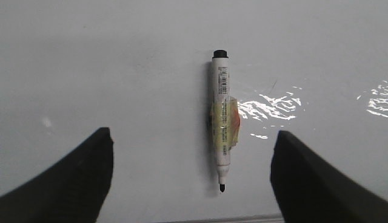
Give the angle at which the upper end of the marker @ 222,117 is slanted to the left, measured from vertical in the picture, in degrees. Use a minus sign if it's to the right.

1

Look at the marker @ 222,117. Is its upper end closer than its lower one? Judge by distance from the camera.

Yes

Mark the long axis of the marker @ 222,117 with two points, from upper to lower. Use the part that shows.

220,50 and 224,191

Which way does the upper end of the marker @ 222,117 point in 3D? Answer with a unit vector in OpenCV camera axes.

x=-0.03, y=-0.98, z=-0.19

